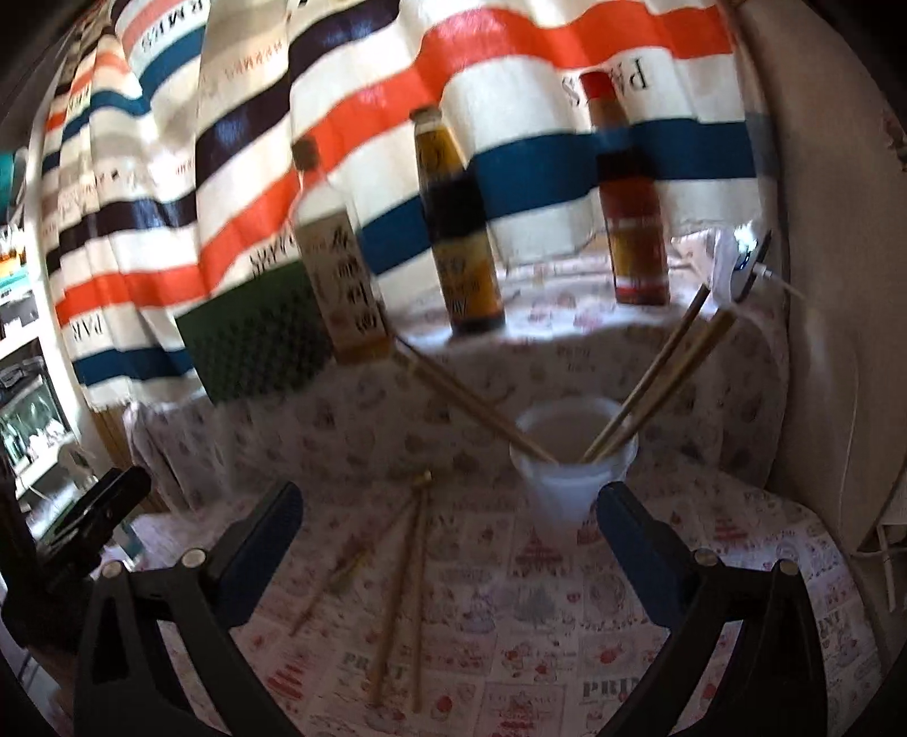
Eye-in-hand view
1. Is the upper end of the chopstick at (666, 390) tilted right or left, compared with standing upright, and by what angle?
right by 37 degrees
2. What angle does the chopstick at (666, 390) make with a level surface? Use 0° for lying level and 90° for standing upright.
53 degrees
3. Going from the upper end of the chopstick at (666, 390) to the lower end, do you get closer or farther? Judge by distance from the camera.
farther
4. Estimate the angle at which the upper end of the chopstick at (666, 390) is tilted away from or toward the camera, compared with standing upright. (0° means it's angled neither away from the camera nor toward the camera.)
toward by 4 degrees
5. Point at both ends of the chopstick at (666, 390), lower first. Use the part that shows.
(594, 463) and (730, 310)
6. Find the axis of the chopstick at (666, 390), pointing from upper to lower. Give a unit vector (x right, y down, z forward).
x=-0.28, y=0.70, z=0.66
